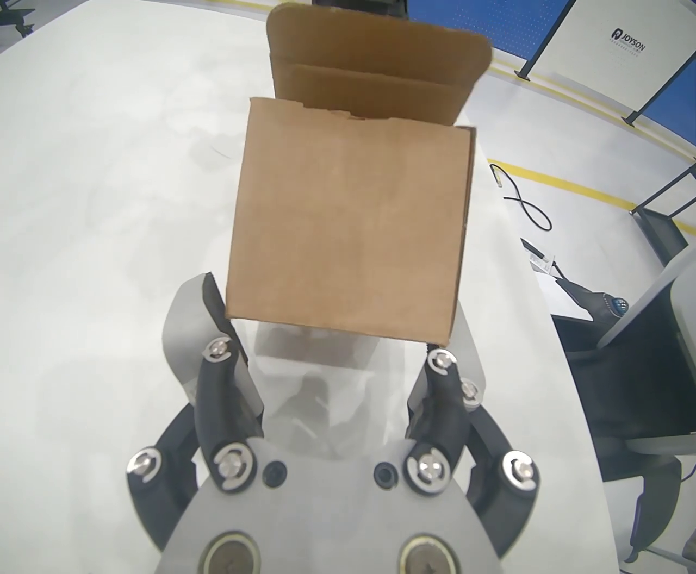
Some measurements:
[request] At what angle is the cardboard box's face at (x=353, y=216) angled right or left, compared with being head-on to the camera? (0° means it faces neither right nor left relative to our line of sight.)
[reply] right by 5 degrees
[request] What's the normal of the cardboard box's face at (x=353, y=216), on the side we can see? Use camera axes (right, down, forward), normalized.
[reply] x=0.07, y=-0.03, z=-1.00
